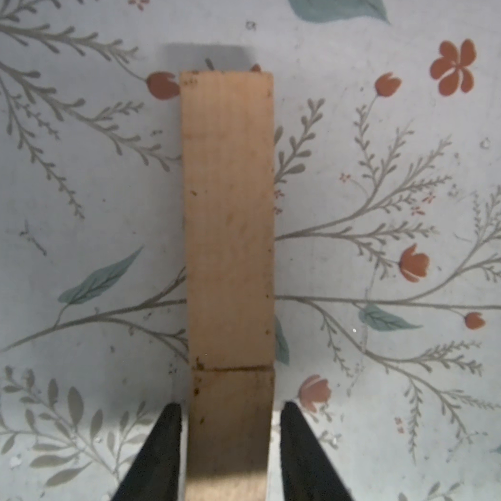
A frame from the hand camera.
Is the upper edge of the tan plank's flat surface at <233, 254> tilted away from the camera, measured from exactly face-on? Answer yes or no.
no
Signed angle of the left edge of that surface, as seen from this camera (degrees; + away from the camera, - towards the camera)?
-6
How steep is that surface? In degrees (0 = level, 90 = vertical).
1 degree
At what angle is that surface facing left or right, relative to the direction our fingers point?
right by 5 degrees
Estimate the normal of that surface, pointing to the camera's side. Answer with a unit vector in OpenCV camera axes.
x=0.16, y=0.17, z=-0.97
